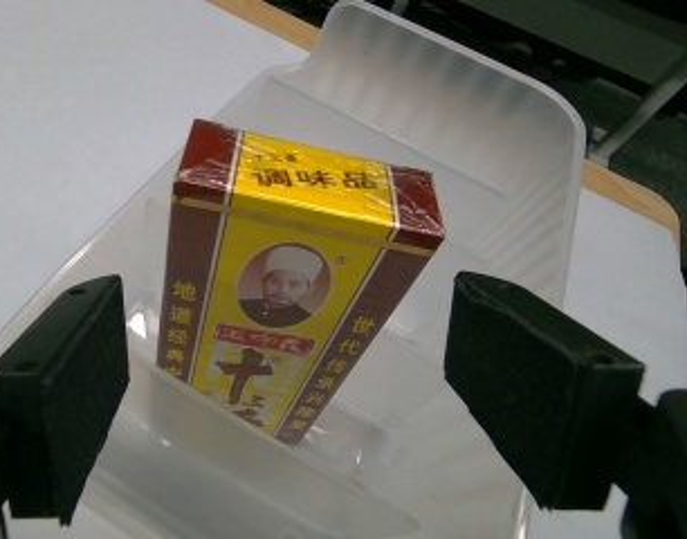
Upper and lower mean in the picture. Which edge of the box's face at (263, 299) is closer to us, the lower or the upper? Upper
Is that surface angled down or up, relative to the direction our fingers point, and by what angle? 28 degrees down
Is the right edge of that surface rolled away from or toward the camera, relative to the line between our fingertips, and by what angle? 6 degrees toward
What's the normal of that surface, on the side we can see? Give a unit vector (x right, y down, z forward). [0.04, 0.71, -0.70]
